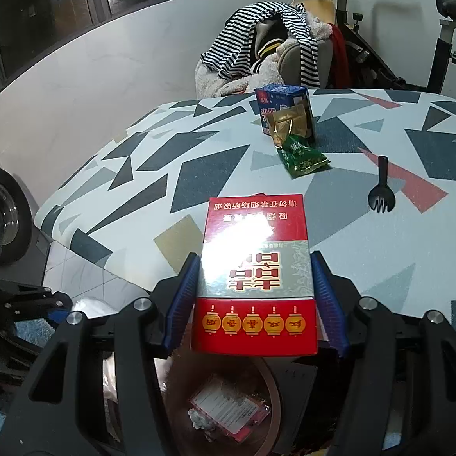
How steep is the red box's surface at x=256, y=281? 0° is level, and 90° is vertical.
14 degrees.
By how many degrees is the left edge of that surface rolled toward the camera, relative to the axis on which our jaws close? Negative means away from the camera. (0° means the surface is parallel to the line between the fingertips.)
-6
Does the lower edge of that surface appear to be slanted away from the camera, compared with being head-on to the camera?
No.
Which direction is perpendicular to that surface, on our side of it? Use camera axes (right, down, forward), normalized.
[-0.18, -0.52, -0.83]
